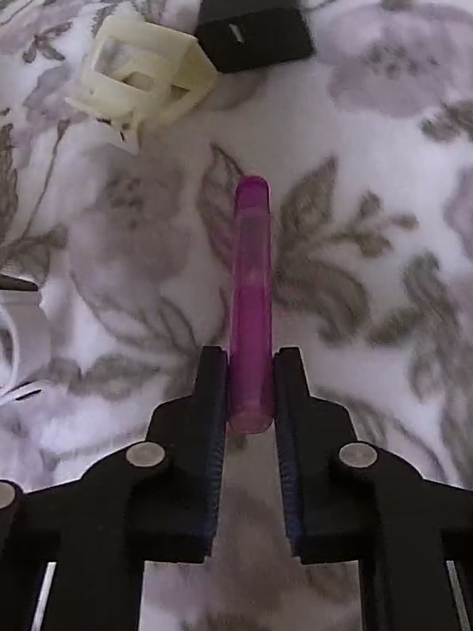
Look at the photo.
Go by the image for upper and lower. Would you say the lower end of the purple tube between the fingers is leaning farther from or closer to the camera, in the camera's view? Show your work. Ends: lower [250, 433]; upper [253, 176]
Axis, upper to lower (right, down, forward): [-0.03, 0.78, -0.62]
Result: closer to the camera
